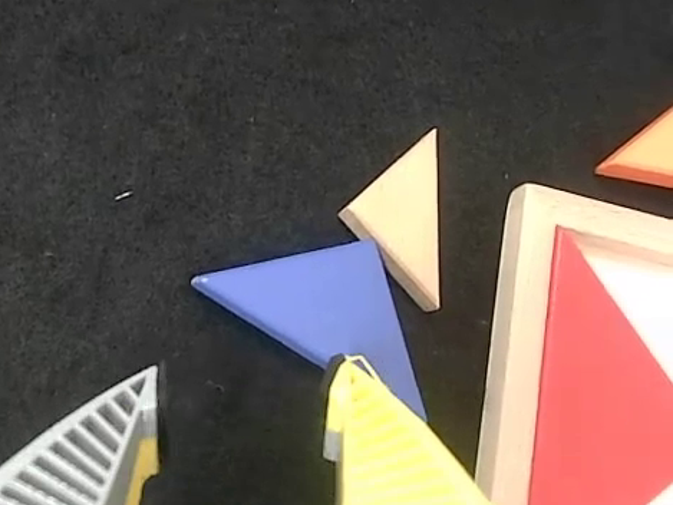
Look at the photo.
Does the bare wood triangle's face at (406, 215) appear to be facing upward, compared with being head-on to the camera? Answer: Yes.
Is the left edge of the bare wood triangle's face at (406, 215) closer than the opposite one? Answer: Yes.
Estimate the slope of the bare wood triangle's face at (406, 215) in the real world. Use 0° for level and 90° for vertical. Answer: 1°.
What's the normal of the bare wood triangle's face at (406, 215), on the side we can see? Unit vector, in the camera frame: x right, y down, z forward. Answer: [0.35, -0.23, -0.91]
